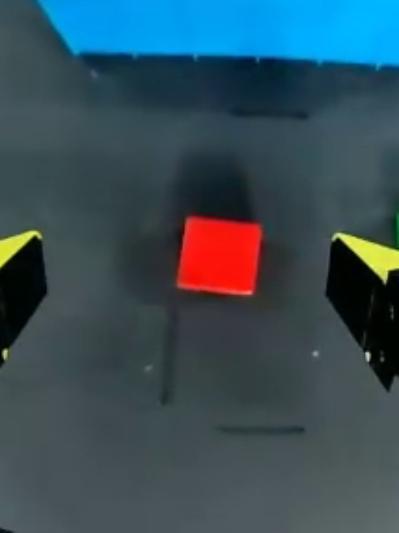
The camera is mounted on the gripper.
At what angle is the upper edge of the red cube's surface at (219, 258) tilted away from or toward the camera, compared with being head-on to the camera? 3° away.
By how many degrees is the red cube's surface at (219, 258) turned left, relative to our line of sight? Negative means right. 0
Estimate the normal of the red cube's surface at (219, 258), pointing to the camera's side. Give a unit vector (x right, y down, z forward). [-0.04, -0.04, -1.00]
